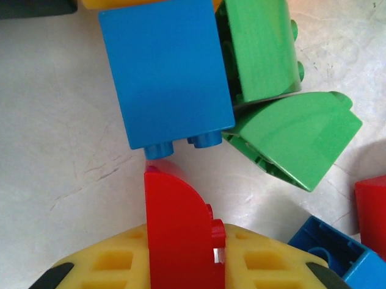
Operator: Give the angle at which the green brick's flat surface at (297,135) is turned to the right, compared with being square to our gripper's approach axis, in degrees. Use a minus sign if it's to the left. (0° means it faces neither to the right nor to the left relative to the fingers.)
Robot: 8
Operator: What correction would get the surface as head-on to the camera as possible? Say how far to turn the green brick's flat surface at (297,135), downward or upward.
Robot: Turn it 5 deg up
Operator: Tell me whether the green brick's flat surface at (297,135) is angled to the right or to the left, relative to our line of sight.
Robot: Right
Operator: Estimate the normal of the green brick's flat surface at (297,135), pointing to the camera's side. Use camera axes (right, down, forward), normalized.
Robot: [0.15, 0.10, -0.98]
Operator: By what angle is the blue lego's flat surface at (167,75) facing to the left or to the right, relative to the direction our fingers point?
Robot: 8 deg right
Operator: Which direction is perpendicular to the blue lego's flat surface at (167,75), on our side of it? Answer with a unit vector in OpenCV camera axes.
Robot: [0.15, 0.10, -0.98]
